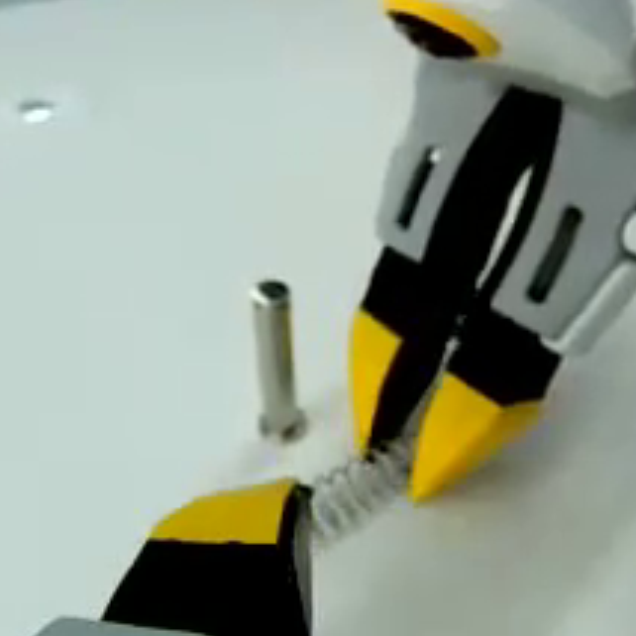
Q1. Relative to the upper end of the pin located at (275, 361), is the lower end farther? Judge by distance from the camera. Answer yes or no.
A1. Yes

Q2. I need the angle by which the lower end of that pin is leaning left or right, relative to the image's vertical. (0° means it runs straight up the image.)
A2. Right by 5 deg

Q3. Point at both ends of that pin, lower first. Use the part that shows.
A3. (283, 441) and (269, 280)

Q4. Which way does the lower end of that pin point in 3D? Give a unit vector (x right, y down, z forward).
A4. (0.00, 0.78, 0.63)

